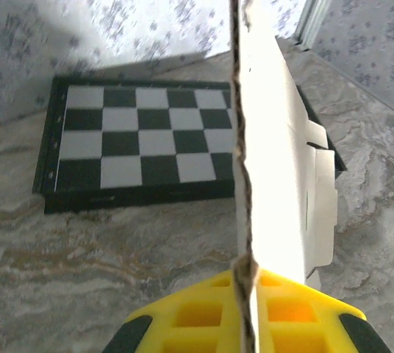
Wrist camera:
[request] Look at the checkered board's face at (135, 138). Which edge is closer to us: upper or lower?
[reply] the lower edge
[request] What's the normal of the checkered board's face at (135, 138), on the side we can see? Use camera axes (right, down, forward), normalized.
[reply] x=0.11, y=-0.60, z=-0.79
